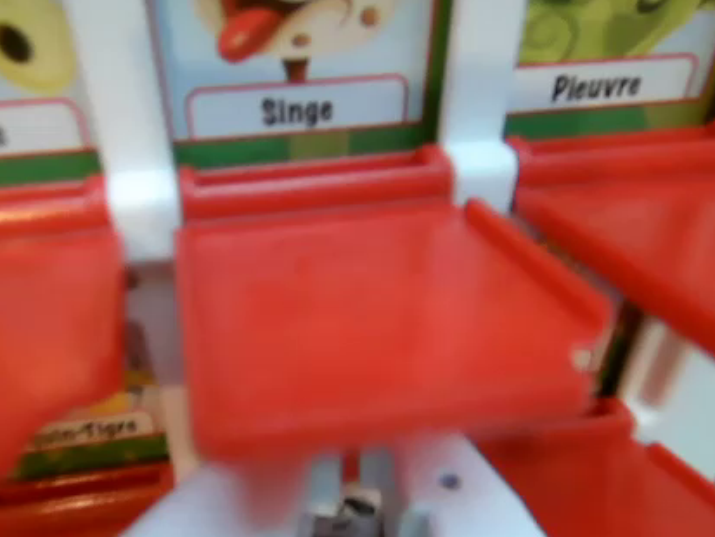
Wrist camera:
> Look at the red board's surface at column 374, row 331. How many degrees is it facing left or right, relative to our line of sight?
right by 3°
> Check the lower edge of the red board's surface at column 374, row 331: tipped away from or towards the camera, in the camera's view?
towards the camera
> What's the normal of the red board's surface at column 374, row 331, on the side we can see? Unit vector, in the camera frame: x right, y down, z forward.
[0.00, -0.86, -0.51]
